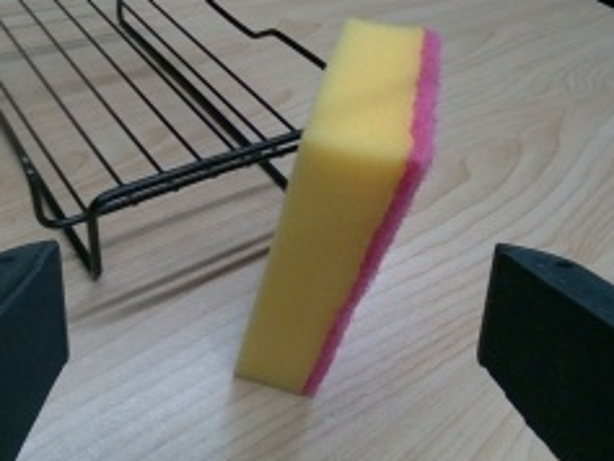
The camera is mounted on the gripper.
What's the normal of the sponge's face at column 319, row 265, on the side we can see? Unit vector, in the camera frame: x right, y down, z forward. [-0.20, 0.66, -0.73]
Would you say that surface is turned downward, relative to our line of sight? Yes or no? Yes.
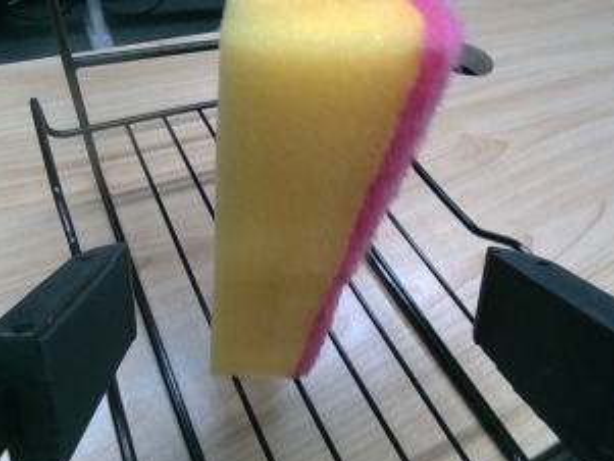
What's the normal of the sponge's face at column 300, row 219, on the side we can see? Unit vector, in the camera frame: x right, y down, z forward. [-0.07, 0.75, -0.65]
